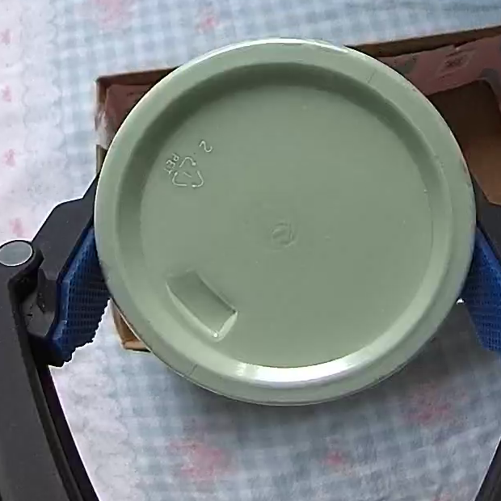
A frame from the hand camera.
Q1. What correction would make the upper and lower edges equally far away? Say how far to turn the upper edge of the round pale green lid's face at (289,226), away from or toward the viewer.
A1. turn it 7 degrees away from the viewer

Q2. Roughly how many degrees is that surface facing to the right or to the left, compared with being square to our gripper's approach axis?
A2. 3 degrees left

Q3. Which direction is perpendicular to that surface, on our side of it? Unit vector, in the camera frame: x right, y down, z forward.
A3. [-0.10, 0.17, -0.98]

